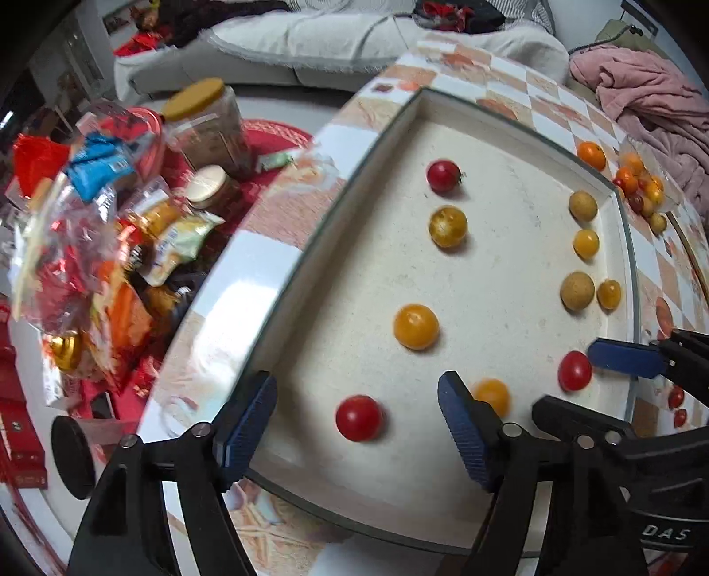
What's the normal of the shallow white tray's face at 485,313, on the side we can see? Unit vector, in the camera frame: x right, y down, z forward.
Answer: x=-0.02, y=-0.38, z=-0.93
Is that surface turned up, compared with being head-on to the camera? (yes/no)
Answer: Yes.
